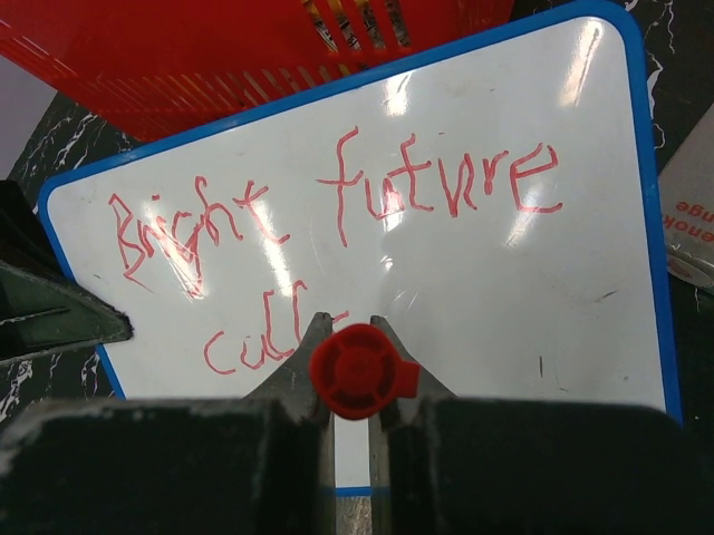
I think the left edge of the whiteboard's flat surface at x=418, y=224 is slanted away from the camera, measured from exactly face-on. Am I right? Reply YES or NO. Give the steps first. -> Normal (right, down, forward): (-0.27, 0.25, -0.93)
Result: YES
